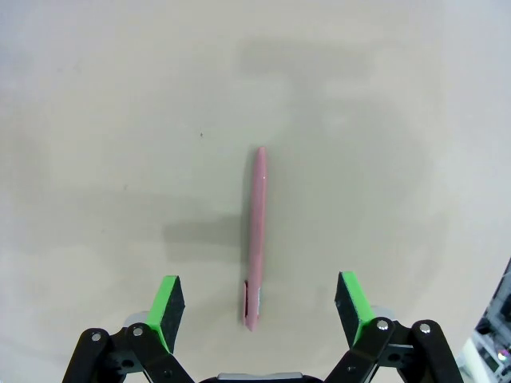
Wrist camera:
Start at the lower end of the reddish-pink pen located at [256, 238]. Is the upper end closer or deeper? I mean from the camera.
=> closer
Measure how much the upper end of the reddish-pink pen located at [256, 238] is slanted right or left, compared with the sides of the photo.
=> 3 deg right
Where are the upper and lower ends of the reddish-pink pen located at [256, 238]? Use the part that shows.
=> [261, 147] and [251, 329]
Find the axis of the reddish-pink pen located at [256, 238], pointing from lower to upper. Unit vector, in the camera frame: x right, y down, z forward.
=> [0.05, -0.96, -0.29]
